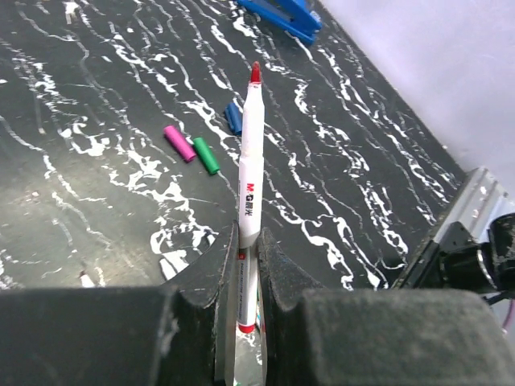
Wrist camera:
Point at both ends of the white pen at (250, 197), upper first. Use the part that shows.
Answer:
(255, 62) and (246, 333)
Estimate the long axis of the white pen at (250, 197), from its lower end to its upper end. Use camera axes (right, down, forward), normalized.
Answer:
(0.04, -0.92, -0.38)
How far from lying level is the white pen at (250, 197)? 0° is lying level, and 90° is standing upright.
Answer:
44°
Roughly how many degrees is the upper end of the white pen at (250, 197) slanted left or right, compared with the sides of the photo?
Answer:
2° right
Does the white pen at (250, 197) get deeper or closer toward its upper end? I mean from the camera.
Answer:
Closer
